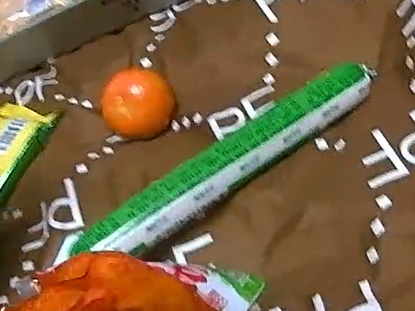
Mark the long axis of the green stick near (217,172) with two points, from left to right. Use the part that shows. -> (61,275) and (371,68)
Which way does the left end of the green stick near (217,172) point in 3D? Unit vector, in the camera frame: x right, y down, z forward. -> [-0.83, 0.55, -0.13]
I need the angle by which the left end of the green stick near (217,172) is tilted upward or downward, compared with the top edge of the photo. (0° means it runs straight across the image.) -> Down by 34°
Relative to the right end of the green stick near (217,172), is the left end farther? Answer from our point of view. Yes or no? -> No
